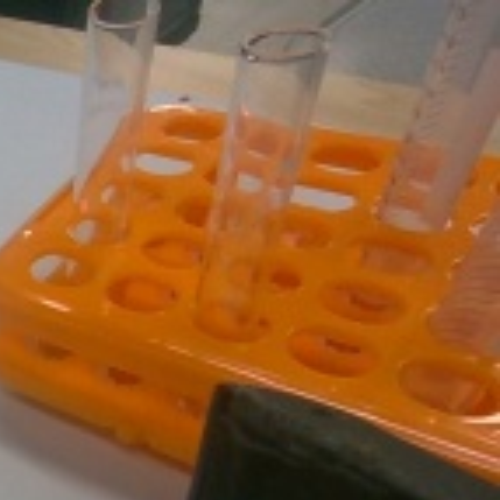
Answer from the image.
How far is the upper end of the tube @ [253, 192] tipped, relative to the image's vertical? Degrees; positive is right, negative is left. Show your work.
Ends: upper [296, 28]; lower [216, 336]
Result: 14
